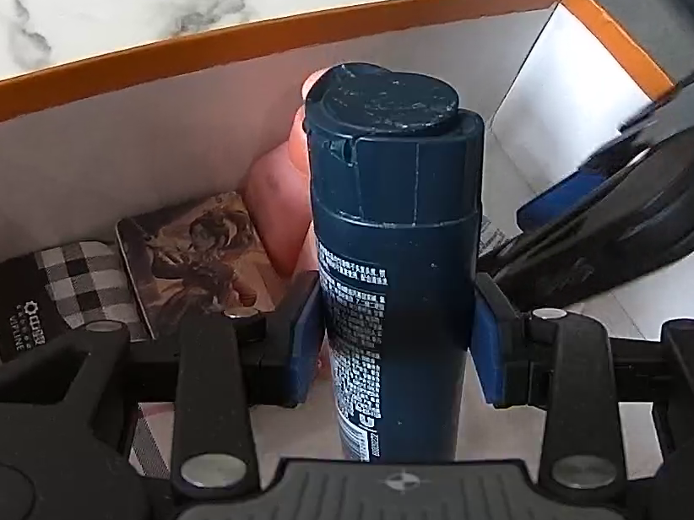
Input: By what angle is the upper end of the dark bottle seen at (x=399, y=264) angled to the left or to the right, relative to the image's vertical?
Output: 0°.
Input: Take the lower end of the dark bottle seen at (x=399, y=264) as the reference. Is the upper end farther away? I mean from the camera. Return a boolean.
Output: False
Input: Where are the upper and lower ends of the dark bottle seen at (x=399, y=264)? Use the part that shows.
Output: (x=399, y=63) and (x=399, y=464)
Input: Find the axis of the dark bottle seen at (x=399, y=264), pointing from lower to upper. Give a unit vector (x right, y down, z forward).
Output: x=-0.03, y=-0.87, z=-0.49
